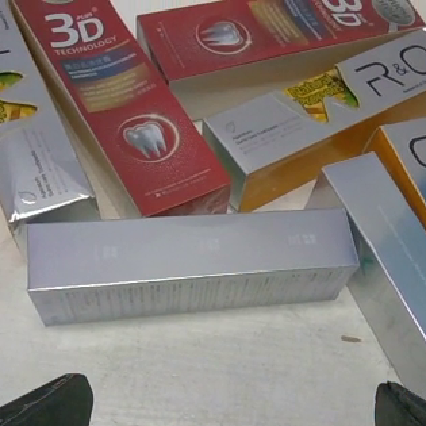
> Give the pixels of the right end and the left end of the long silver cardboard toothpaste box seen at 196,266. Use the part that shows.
357,253 and 27,280
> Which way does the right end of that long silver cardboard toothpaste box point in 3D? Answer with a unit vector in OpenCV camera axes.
x=0.99, y=-0.07, z=0.15
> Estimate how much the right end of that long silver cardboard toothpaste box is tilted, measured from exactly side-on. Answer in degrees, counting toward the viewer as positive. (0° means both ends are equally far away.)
-7
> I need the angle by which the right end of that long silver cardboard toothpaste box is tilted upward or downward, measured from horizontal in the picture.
5 degrees up
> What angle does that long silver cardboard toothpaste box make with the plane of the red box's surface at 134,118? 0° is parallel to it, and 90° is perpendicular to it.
1 degree
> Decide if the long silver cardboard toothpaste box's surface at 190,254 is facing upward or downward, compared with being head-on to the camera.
up
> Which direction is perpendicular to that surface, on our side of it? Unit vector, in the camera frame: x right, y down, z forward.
x=0.10, y=-0.55, z=-0.83
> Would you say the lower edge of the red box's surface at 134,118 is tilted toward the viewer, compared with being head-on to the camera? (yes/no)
yes
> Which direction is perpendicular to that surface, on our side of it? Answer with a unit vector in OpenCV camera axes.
x=0.07, y=-0.57, z=-0.82
